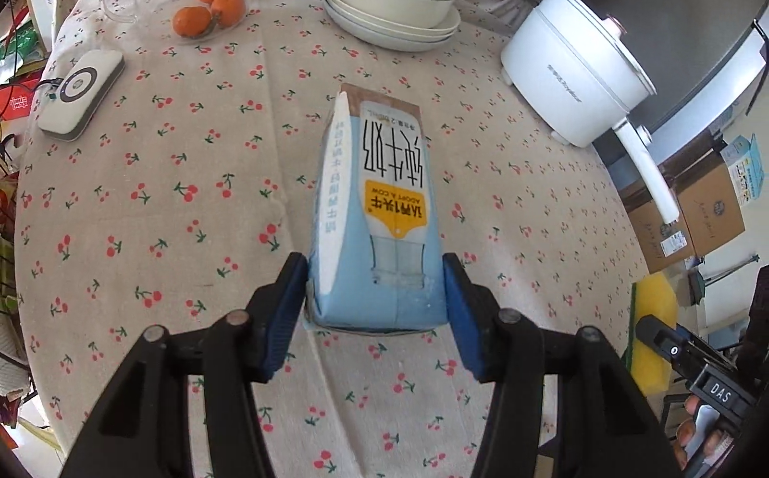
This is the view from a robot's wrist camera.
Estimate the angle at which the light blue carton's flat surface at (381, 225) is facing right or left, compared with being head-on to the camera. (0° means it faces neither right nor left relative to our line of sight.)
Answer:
right by 19°
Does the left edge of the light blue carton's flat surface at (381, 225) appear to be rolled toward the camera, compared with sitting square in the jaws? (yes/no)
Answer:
yes
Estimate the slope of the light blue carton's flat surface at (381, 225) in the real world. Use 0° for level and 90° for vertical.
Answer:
5°
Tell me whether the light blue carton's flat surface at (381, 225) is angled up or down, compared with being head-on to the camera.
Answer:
up
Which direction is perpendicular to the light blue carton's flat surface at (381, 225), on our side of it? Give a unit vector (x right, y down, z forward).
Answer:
(0.31, -0.34, -0.89)
